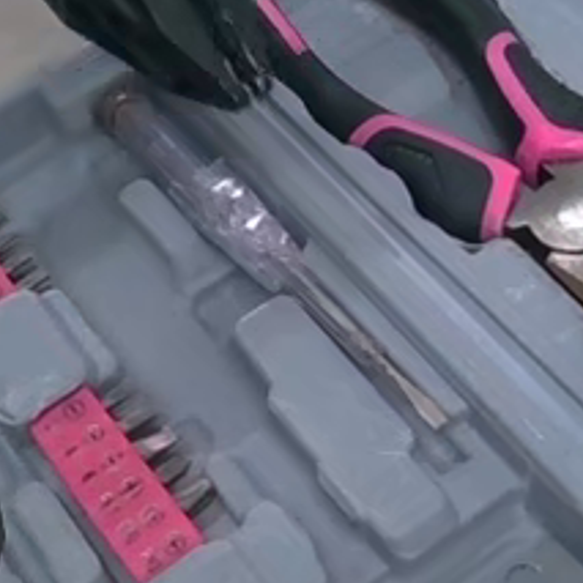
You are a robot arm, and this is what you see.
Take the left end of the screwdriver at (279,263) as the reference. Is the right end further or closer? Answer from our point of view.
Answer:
closer
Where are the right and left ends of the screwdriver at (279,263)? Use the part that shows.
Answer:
(445,428) and (106,93)
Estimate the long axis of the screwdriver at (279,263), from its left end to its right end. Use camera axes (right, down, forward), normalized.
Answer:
(0.62, 0.61, -0.49)
